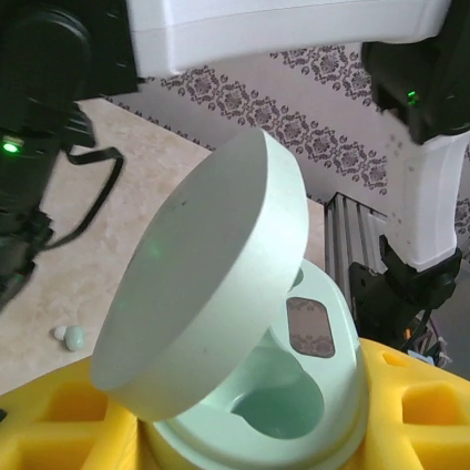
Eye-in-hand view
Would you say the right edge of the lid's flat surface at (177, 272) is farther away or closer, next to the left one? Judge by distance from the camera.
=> Closer
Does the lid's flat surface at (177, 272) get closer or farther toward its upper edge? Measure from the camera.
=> Farther
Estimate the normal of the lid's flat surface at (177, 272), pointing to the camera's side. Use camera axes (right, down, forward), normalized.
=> (-0.72, -0.57, -0.41)
